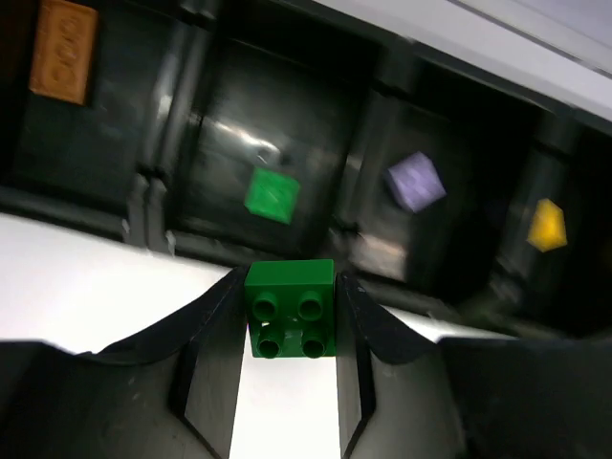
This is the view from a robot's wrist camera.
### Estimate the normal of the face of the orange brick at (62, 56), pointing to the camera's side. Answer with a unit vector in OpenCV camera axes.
x=0.31, y=0.17, z=-0.93

